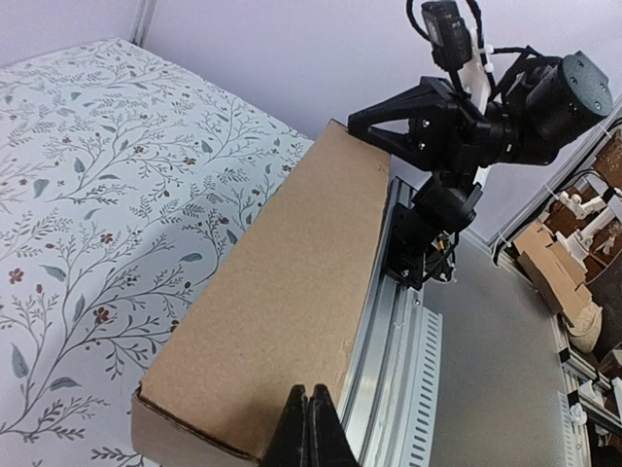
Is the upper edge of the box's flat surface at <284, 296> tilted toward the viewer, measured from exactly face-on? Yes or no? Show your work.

Normal (right, down, forward): [0.34, -0.69, -0.64]
Result: No.

